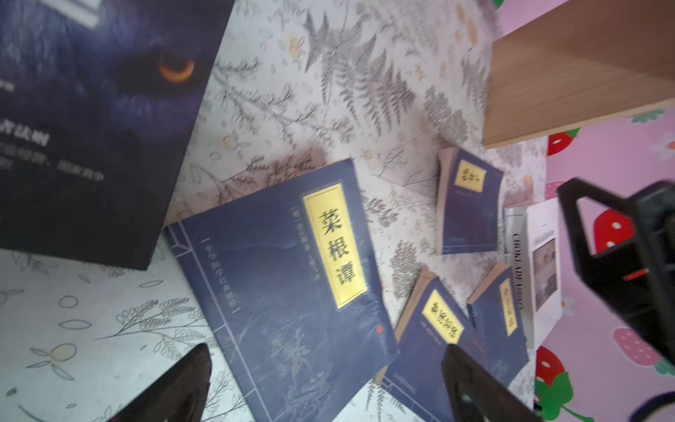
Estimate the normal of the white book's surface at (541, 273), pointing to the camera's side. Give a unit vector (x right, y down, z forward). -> x=0.59, y=-0.04, z=-0.81
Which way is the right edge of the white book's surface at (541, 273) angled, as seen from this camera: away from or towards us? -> Away
